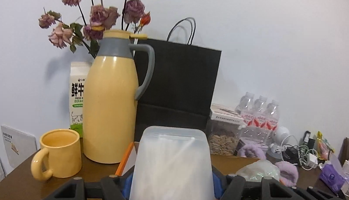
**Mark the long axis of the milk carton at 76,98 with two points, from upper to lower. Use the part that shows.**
79,61 and 76,136

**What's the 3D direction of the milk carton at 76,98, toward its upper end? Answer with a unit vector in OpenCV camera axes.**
(0.17, -0.98, -0.12)

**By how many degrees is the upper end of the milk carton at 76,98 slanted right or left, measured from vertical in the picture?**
Right by 3°

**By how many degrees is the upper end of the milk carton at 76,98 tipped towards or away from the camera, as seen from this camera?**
Towards by 10°

